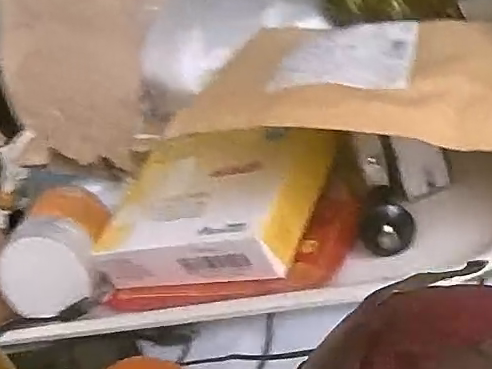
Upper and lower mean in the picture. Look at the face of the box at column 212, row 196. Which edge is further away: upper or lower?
upper

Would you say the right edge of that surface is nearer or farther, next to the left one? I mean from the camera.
nearer

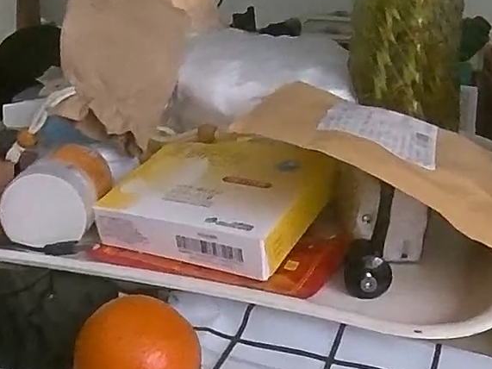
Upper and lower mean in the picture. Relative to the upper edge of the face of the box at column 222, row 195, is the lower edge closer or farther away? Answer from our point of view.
closer

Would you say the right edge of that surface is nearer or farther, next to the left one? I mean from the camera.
nearer

